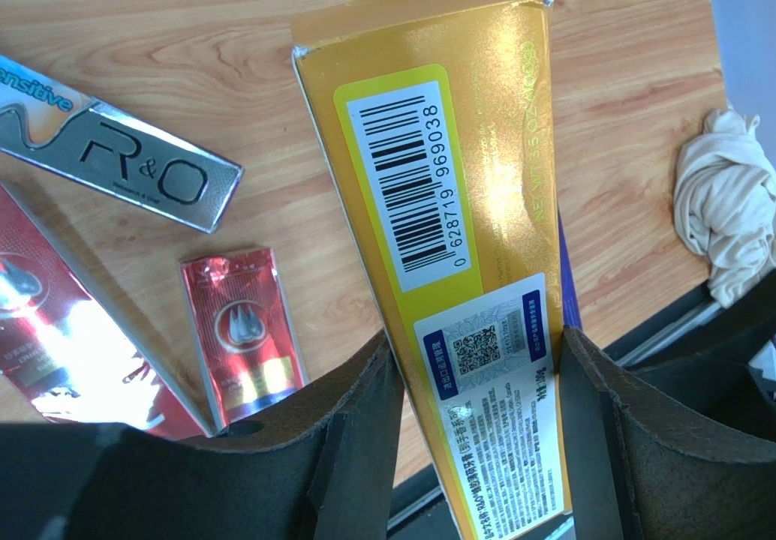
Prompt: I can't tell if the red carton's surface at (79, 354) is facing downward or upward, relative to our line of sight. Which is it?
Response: down

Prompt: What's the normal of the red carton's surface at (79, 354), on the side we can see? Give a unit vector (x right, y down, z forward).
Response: x=0.35, y=0.07, z=-0.93

